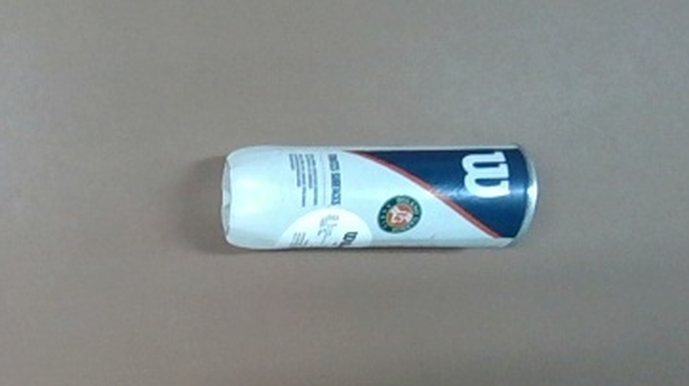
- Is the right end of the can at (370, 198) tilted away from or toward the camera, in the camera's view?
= away from the camera
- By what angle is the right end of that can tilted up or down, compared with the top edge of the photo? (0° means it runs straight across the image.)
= up by 1°
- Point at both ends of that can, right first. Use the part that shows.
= (536, 197) and (223, 199)
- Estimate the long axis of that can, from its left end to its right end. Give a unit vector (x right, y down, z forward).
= x=0.97, y=0.01, z=0.25
